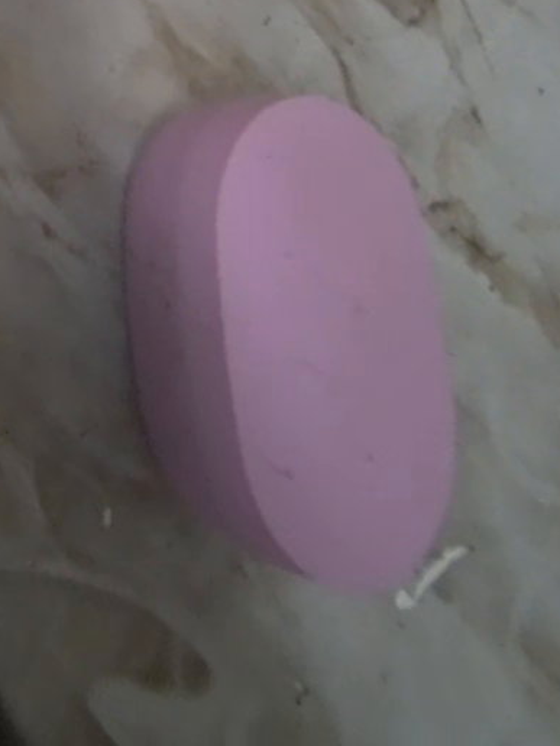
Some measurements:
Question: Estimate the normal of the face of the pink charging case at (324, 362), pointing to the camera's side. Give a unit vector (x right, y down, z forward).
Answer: x=0.70, y=0.11, z=-0.71

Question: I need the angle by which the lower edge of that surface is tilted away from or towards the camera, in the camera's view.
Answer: 8° away

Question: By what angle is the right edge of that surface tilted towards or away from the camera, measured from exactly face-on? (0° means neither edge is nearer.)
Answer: 47° away

